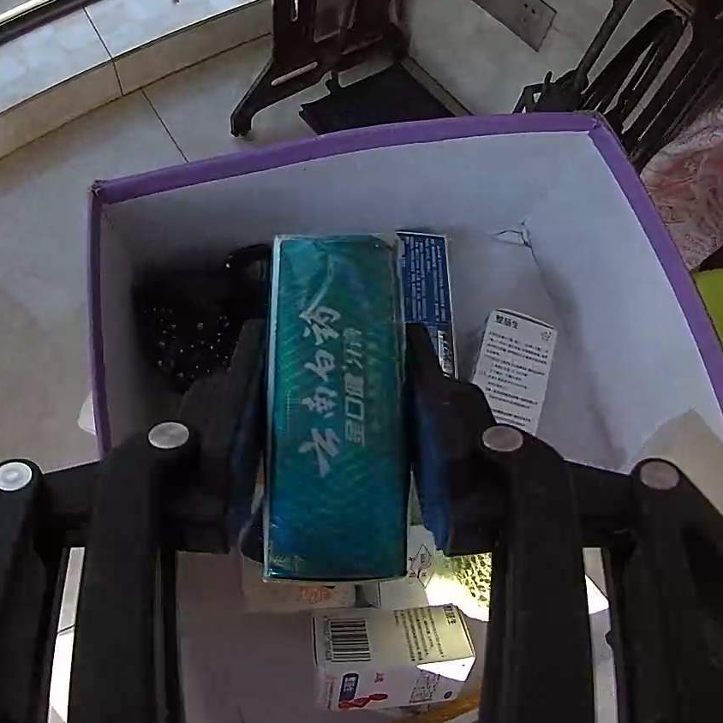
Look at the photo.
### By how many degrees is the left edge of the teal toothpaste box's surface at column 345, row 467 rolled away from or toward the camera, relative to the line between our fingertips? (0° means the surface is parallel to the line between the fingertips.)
toward by 1°

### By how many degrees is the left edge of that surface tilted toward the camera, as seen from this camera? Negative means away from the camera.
3

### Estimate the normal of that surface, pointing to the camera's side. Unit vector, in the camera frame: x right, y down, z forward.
[0.09, -0.19, -0.98]

